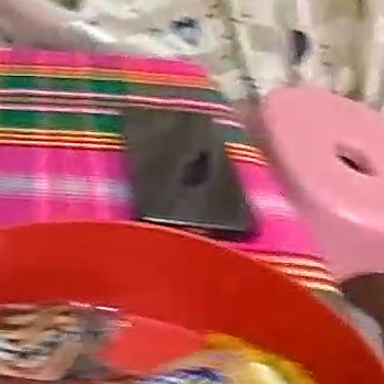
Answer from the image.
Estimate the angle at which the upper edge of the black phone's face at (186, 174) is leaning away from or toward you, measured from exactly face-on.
63° away
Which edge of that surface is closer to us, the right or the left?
Left
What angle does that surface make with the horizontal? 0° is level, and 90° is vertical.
2°
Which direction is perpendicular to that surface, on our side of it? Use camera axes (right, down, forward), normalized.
x=0.15, y=-0.87, z=-0.47
